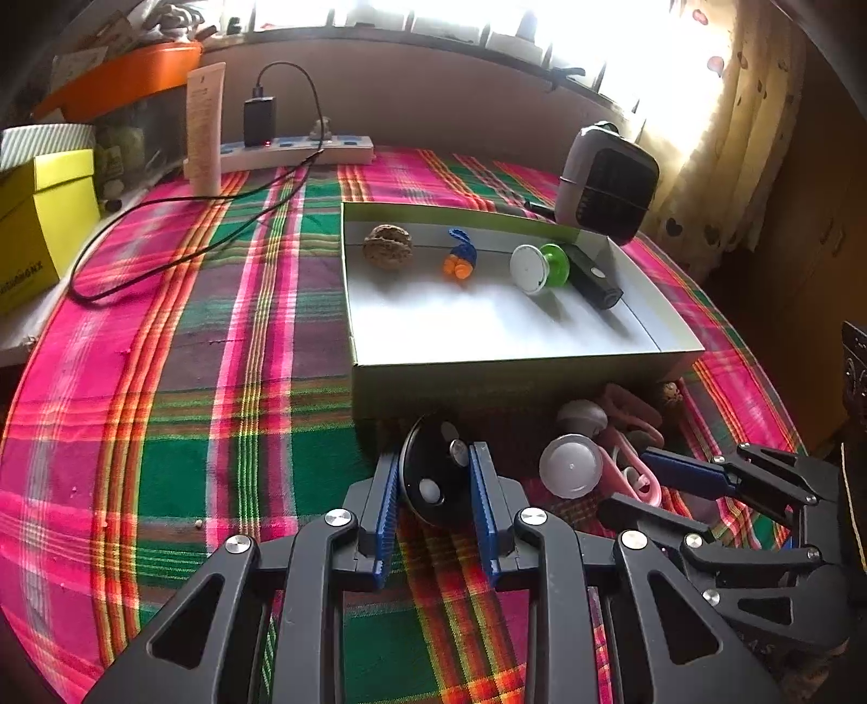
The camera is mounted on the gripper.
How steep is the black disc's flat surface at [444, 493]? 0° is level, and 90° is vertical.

33°.

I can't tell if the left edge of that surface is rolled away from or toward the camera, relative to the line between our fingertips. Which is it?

Toward.

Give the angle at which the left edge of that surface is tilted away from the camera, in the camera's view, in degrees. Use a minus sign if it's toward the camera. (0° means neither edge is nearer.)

-34

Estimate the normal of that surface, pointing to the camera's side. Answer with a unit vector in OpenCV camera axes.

[0.52, -0.21, -0.83]

